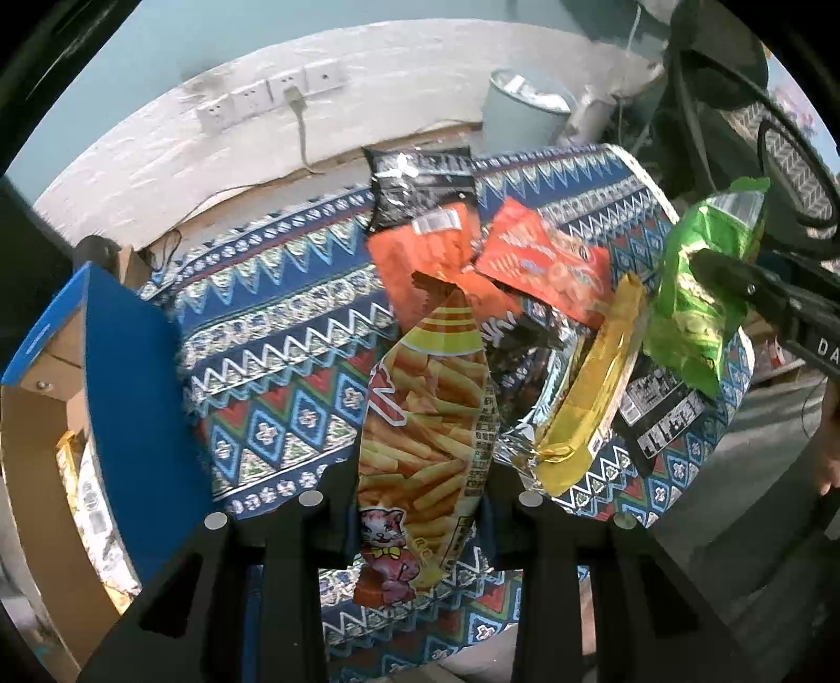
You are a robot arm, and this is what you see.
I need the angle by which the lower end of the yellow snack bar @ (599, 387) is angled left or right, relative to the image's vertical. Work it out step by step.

Ends: lower (545, 492); upper (638, 276)
Result: 24 deg left

